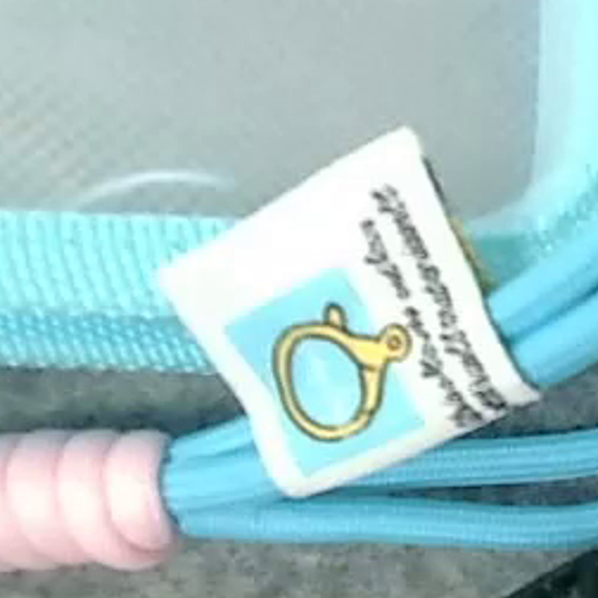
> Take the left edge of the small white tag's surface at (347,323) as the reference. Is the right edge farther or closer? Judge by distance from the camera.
closer
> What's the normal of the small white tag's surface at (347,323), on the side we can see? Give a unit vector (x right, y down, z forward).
[-0.39, 0.16, -0.91]
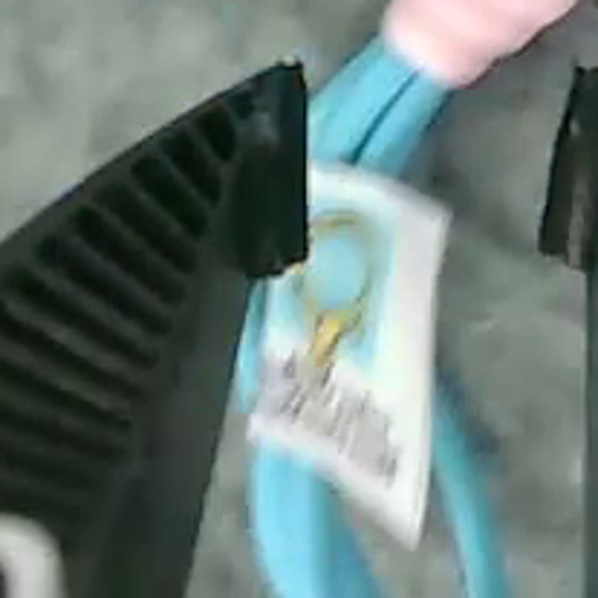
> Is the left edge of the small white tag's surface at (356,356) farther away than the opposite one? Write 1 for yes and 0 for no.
1
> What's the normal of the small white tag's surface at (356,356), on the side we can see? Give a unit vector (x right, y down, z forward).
[-0.31, 0.46, -0.83]
